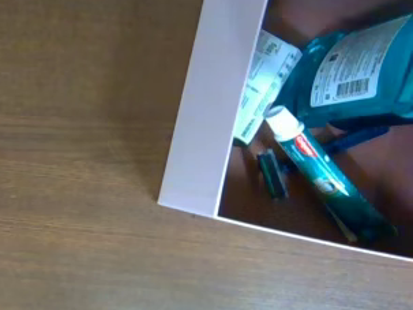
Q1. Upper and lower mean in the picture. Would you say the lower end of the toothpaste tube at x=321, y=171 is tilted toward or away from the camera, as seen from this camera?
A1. Away from the camera

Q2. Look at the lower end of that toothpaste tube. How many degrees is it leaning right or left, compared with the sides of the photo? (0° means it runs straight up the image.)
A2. Right by 38°

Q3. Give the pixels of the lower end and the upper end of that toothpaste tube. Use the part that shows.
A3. x=376, y=242 and x=272, y=107

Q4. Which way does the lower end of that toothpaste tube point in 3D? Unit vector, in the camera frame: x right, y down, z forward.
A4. x=0.55, y=0.75, z=0.37

